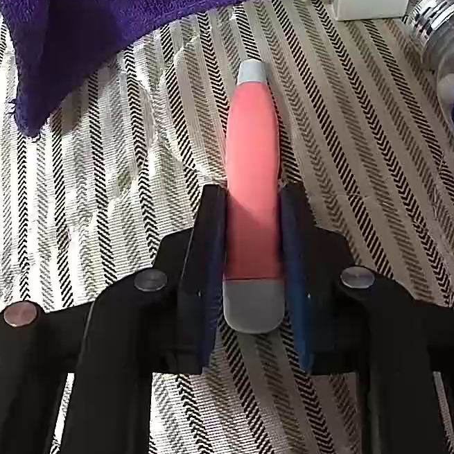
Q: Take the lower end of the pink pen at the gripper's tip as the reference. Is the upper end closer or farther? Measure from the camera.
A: farther
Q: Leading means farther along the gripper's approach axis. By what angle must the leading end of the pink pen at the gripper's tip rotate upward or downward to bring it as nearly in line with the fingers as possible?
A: turn it 40° down
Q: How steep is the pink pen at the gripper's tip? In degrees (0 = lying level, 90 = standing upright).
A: 2°
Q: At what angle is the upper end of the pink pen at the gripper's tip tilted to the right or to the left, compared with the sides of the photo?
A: 1° left
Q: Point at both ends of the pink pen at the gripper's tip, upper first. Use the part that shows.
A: (x=251, y=59) and (x=254, y=334)
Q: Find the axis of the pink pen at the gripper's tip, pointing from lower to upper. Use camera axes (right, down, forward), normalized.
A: [0.02, -0.96, 0.27]
